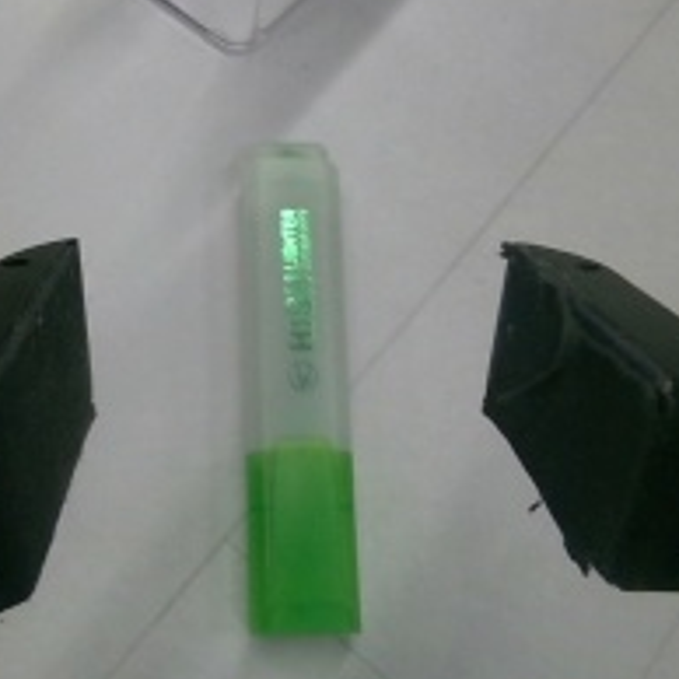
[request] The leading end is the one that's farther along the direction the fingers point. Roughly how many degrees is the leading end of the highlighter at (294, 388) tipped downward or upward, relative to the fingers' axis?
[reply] Upward by 54°.
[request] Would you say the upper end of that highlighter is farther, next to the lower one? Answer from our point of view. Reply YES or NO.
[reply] YES
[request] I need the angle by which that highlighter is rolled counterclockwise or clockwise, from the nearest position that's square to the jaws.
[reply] Counterclockwise by 1°.
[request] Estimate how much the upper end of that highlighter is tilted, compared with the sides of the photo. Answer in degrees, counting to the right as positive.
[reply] -2
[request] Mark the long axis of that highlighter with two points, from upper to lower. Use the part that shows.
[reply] (286, 144) and (301, 635)
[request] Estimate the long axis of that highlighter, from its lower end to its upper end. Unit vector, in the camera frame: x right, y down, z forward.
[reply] (-0.05, -0.93, 0.35)
